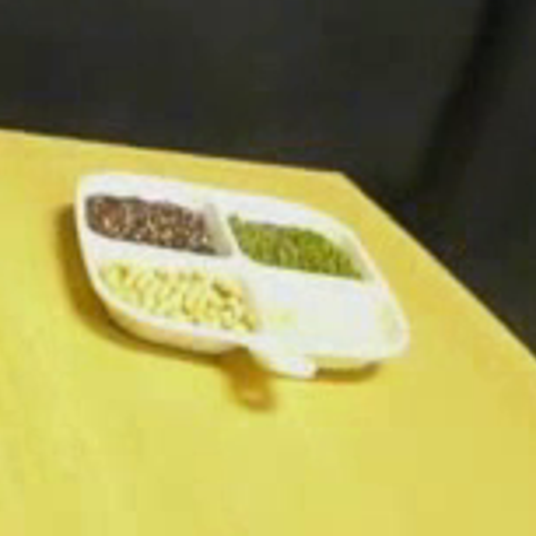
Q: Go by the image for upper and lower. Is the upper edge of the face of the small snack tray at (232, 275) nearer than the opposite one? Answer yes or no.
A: no
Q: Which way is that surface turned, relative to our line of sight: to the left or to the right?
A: to the right
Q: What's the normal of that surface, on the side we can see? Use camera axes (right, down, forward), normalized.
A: (0.31, -0.86, -0.40)
